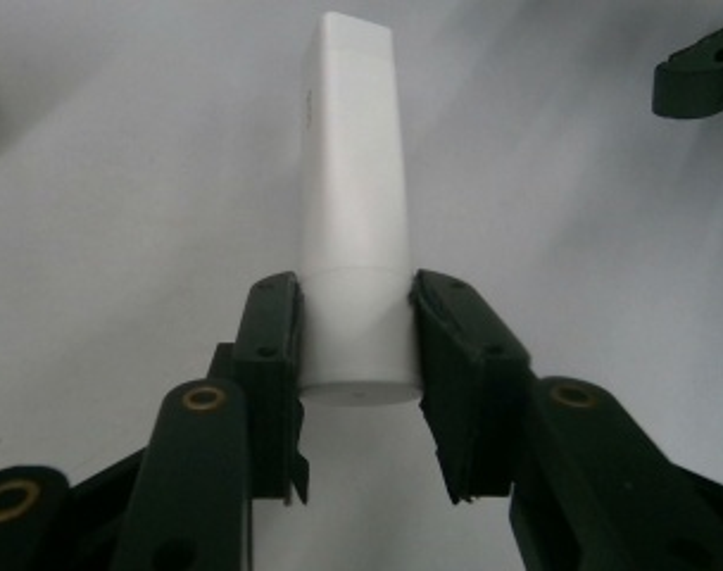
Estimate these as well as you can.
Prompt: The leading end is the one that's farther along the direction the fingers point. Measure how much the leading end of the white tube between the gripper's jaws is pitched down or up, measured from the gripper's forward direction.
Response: 50 degrees up.

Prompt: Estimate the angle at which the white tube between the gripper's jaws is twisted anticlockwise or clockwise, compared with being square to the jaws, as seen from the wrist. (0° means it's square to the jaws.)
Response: 0 degrees.

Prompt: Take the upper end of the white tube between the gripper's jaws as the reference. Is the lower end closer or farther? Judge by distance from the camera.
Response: Closer.

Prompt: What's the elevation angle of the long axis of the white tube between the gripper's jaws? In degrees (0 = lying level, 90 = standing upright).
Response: 1 degree.

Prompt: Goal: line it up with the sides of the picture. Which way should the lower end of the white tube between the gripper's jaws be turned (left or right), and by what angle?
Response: Turn it 3 degrees left.

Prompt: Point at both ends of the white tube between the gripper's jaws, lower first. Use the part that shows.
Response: x=363, y=403 and x=346, y=11

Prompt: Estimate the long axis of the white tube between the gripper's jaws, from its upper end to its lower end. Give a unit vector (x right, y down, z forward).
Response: (0.04, 0.93, -0.38)

